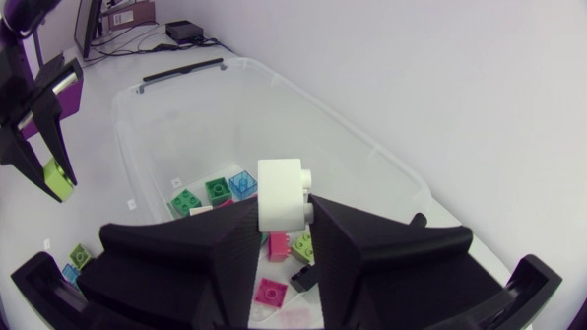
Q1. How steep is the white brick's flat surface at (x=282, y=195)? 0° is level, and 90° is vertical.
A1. 29 degrees

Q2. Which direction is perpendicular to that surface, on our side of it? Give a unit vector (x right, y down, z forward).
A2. [0.04, -0.25, -0.97]

